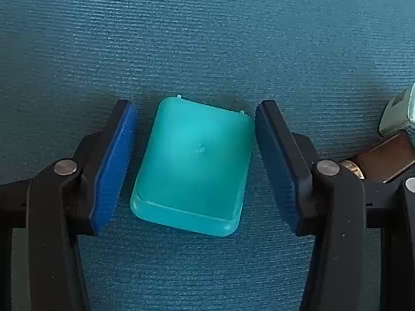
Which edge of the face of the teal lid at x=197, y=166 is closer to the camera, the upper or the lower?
The lower edge
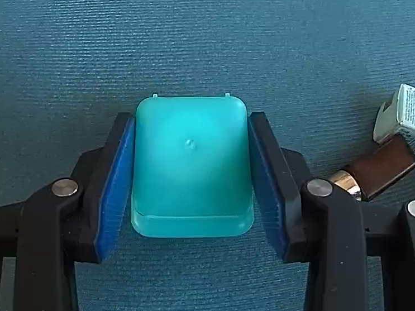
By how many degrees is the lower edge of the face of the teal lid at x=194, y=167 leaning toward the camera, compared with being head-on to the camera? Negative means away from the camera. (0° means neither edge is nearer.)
5
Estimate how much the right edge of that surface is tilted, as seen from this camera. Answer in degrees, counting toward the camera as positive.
-3
